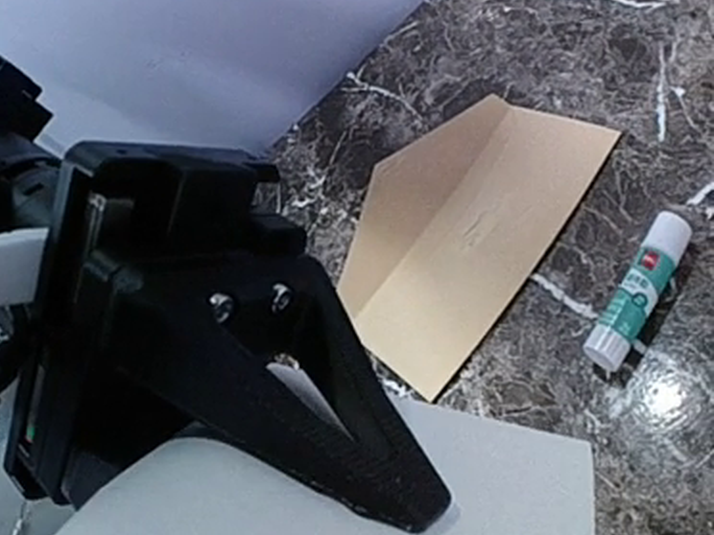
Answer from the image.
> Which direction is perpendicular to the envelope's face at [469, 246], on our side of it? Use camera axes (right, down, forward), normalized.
(-0.55, -0.53, -0.64)
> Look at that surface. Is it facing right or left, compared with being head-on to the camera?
Left.
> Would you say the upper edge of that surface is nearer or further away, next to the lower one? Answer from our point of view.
Further away.
